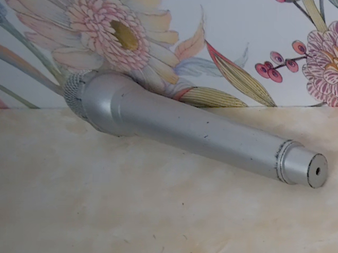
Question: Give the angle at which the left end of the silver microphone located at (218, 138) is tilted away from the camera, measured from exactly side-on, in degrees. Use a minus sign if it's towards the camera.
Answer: 50

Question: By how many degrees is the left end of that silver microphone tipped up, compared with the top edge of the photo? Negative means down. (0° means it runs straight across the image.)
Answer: 18

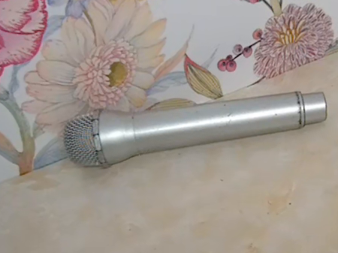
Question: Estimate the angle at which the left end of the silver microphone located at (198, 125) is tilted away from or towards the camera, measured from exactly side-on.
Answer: away by 3°

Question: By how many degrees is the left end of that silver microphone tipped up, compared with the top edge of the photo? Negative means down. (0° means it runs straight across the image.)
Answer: -9

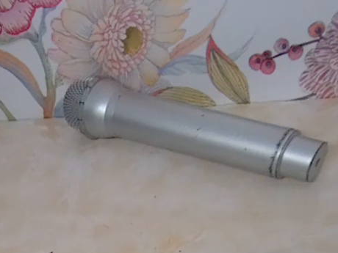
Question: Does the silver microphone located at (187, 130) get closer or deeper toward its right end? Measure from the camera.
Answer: closer

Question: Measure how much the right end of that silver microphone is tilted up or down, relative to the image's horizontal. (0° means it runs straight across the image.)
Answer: down by 14°

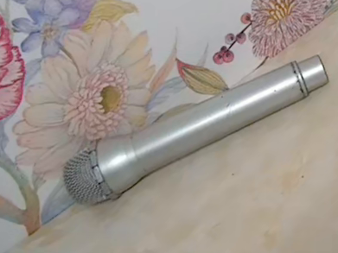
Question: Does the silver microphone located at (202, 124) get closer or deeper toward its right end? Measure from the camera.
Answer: closer

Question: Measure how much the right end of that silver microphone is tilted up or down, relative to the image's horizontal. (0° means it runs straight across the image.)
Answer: up by 25°

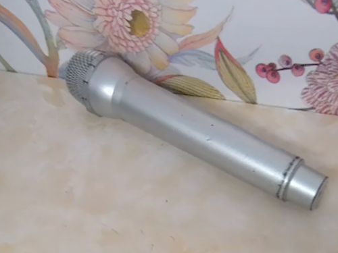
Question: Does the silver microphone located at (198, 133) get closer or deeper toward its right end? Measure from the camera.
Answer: closer

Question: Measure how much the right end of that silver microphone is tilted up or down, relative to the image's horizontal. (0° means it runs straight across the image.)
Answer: down by 27°

